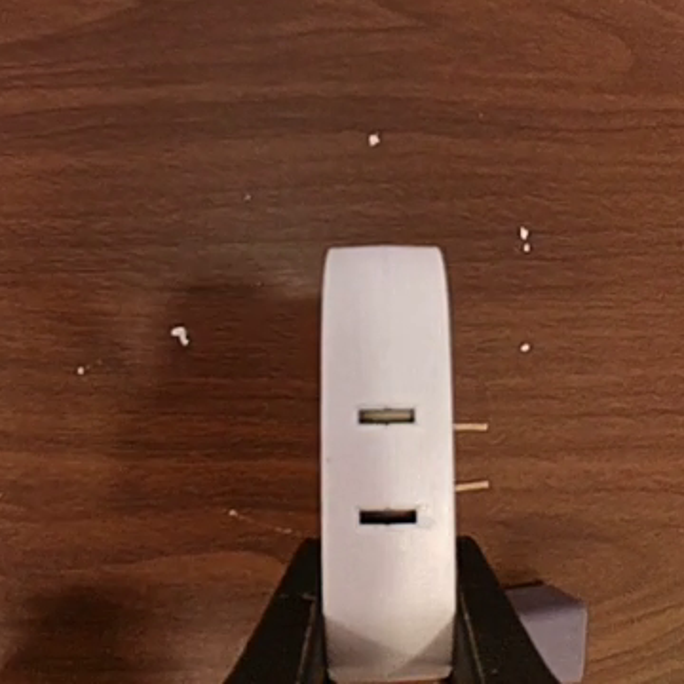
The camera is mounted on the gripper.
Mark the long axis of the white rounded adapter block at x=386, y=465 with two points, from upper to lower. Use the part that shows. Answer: x=383, y=247 and x=389, y=683
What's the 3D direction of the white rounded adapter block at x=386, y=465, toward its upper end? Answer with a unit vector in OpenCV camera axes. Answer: [0.01, -0.98, 0.21]
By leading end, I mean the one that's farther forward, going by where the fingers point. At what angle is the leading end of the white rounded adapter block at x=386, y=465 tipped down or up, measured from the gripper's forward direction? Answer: 44° up
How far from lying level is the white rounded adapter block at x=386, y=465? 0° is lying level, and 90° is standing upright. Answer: 8°
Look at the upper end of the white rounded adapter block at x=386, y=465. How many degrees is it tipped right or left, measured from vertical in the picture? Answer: 1° left
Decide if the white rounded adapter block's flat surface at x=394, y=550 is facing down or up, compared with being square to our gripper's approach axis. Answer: Up
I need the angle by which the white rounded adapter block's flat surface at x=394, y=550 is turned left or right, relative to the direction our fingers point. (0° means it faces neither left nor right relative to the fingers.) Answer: 2° right
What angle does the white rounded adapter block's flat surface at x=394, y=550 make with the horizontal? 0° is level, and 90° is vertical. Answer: 12°
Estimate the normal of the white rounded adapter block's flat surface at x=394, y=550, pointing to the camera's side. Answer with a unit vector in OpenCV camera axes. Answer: [-0.04, -0.16, -0.99]
